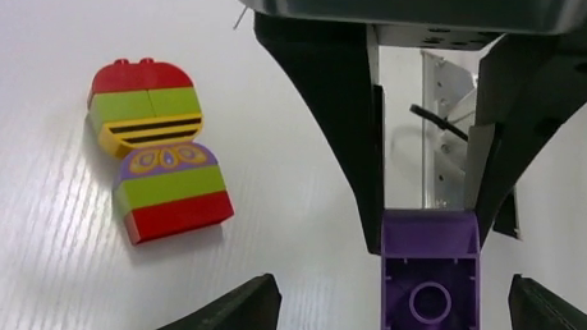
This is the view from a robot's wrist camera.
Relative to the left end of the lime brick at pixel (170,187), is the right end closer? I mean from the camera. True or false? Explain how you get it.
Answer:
Ends: right (222,176); left (114,199)
Axis, left to right (right, down, forward): [0.86, -0.20, 0.47]
Result: false
